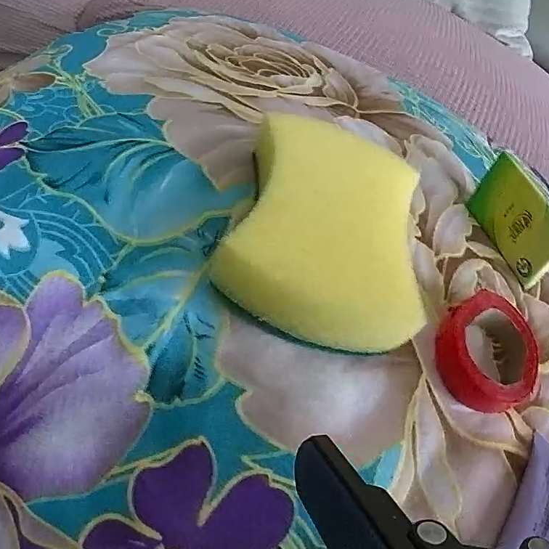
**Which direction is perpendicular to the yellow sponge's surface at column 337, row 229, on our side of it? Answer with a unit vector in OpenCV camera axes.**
(0.36, -0.42, -0.83)

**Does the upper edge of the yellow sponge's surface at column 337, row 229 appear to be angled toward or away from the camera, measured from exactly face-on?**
Away from the camera.

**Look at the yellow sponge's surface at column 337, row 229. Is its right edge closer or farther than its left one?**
Farther.

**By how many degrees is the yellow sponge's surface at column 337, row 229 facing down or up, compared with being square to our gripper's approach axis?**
35° up.

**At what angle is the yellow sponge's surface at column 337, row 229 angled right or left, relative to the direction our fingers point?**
3° right.

